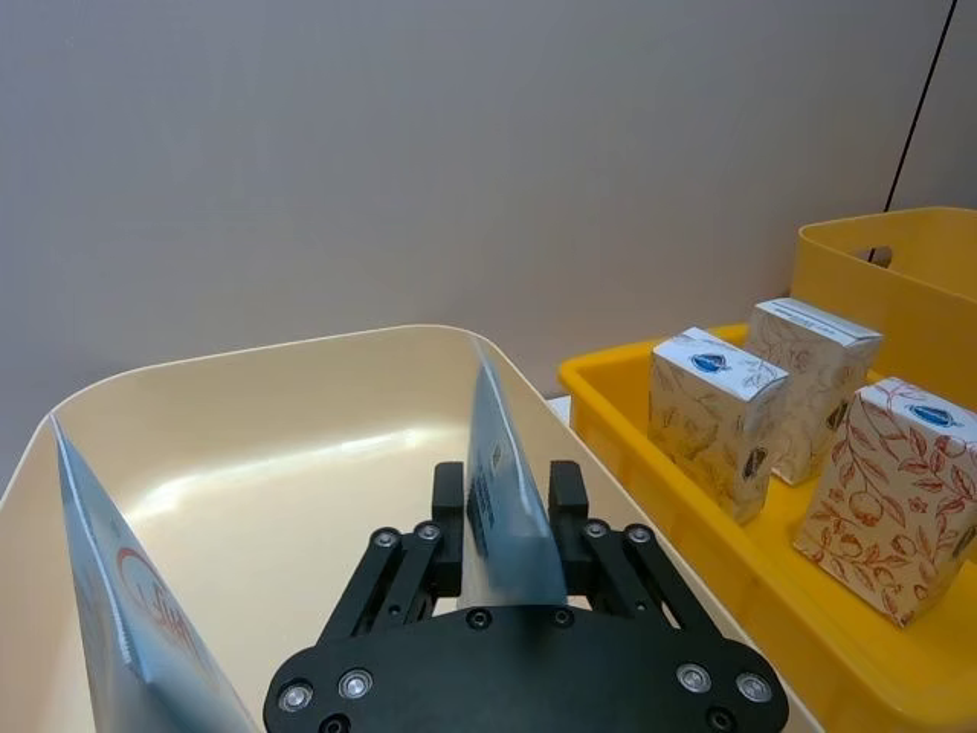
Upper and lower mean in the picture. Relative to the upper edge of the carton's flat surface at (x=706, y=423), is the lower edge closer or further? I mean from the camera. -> Further
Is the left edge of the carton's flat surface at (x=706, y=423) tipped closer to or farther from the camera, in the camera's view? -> Farther
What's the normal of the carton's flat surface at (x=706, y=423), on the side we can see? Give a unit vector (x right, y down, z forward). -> (-0.81, 0.38, -0.44)
